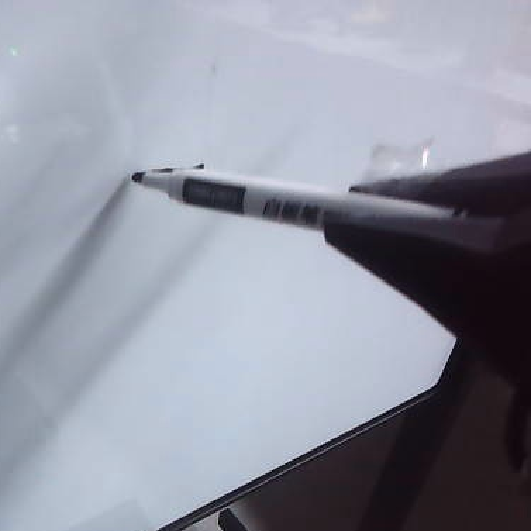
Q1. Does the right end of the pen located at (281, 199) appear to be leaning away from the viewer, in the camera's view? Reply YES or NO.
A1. NO

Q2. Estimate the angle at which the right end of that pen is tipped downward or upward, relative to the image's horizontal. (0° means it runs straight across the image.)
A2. Down by 7°

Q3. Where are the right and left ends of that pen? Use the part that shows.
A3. (451, 219) and (131, 181)

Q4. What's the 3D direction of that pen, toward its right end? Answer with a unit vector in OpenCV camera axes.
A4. [0.88, 0.19, -0.43]

